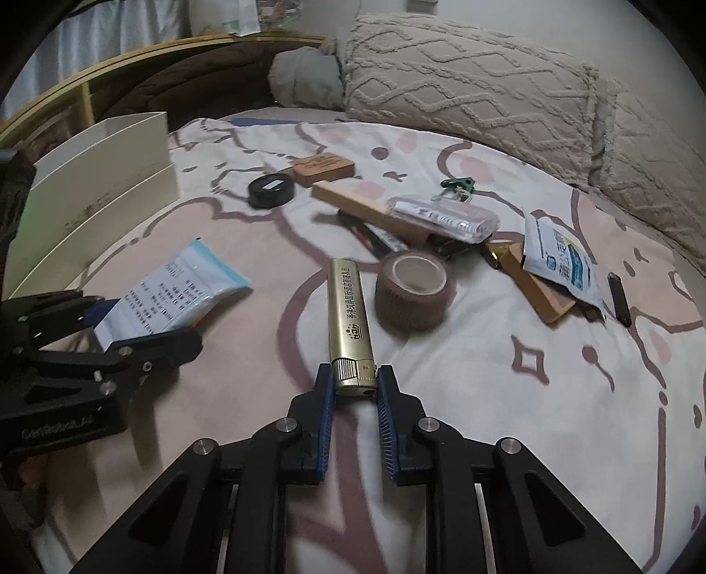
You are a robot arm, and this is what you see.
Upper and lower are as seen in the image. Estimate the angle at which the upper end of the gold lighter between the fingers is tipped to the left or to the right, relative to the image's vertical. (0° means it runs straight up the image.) left by 6°
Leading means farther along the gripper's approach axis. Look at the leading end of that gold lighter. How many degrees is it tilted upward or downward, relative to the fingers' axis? up by 33°
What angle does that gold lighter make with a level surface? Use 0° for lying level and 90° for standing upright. 0°
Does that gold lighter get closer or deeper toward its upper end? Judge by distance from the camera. deeper
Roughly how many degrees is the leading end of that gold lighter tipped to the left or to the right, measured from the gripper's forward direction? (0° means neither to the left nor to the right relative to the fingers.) left by 7°
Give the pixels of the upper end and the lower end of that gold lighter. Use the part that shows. column 341, row 257 and column 356, row 397
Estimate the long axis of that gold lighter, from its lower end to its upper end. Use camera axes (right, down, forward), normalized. (-0.09, -0.69, 0.72)
